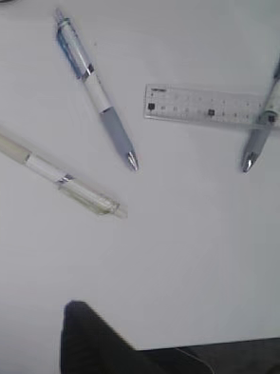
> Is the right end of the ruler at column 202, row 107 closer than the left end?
Nope
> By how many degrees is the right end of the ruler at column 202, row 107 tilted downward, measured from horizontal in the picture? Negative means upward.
6
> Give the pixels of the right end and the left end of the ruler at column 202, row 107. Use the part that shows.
column 265, row 114 and column 143, row 100
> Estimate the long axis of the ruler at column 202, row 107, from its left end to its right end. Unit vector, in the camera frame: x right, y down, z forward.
[0.92, 0.11, 0.38]
